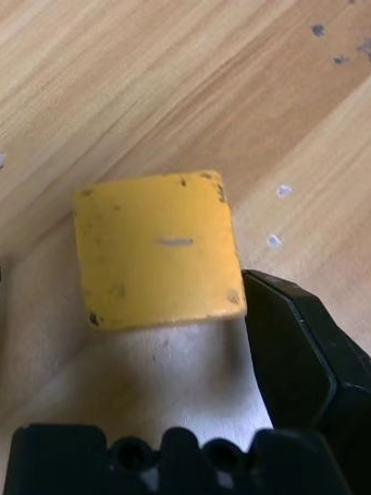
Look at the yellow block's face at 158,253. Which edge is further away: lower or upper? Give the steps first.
Normal (right, down, forward): [0.08, -0.19, -0.98]
Result: upper

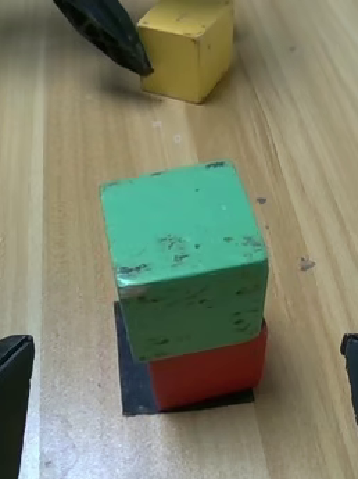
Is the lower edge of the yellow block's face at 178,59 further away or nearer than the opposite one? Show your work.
Normal (right, down, forward): [-0.48, 0.72, -0.50]
Result: further away

